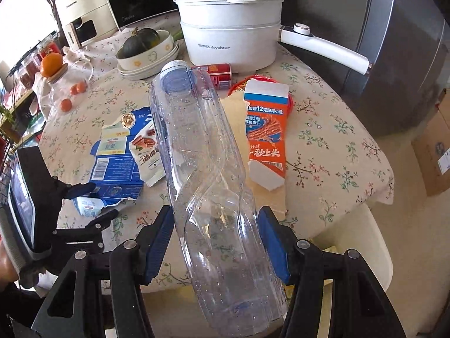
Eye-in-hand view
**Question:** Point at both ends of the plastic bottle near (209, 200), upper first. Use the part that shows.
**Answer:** (175, 60) and (250, 335)

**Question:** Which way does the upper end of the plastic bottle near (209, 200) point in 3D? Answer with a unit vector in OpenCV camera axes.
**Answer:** [-0.28, -0.92, 0.28]

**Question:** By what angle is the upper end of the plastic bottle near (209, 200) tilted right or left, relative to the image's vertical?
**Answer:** 15 degrees left

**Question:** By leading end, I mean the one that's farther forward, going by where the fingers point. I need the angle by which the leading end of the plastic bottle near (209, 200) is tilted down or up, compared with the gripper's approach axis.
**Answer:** 56 degrees up

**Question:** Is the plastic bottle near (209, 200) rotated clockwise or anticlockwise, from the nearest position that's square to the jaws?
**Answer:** anticlockwise

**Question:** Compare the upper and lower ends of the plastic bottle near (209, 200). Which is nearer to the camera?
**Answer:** lower

